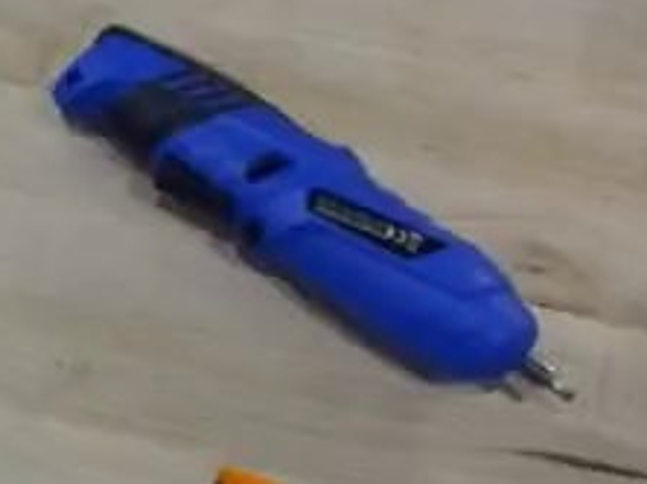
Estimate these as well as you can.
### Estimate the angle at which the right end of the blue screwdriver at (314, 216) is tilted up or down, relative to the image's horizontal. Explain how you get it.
Ends: right (560, 407); left (86, 39)
Result: 38° down.

